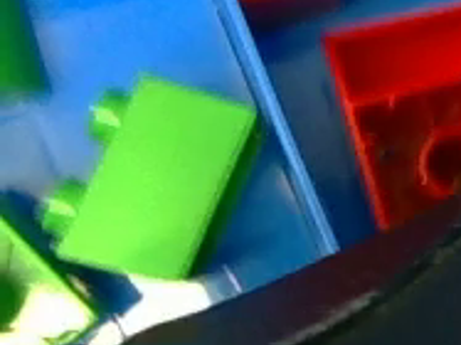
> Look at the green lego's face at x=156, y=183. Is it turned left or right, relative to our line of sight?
left
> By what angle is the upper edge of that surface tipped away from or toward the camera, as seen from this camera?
5° away
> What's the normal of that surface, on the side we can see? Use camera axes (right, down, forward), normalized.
x=-0.11, y=-0.10, z=-0.99
